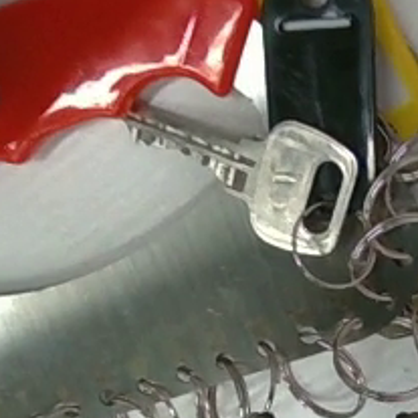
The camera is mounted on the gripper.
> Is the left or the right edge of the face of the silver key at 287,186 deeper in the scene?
The left edge
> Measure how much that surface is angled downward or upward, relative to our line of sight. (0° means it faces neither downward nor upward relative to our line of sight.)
Downward by 8 deg
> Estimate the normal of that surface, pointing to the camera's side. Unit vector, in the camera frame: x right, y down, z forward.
(-0.51, 0.16, -0.85)
